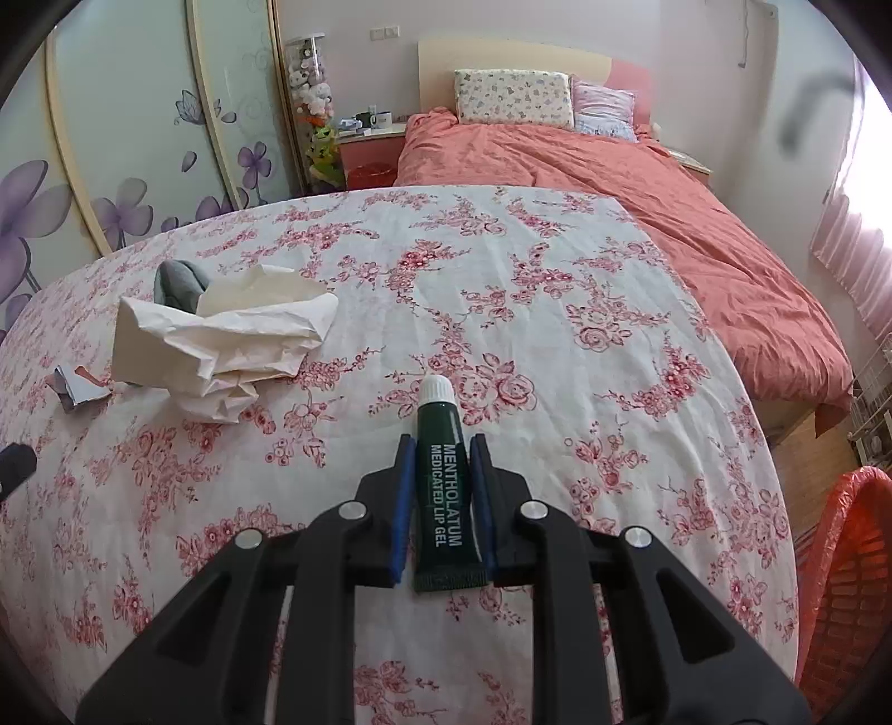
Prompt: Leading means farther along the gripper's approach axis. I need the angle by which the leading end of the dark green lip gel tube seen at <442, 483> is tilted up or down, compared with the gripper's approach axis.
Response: 30° up

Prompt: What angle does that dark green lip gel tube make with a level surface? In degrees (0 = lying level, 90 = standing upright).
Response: 5°

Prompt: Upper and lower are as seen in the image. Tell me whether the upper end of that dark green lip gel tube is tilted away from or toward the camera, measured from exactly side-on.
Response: away from the camera

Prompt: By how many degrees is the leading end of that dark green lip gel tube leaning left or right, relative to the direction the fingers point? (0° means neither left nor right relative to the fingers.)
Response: 4° left

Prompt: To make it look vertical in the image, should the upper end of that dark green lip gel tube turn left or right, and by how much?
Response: turn it 4° right

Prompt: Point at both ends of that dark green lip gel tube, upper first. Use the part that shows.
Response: <435, 375> and <449, 590>

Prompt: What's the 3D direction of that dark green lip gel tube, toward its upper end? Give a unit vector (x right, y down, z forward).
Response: (-0.06, -0.70, 0.71)

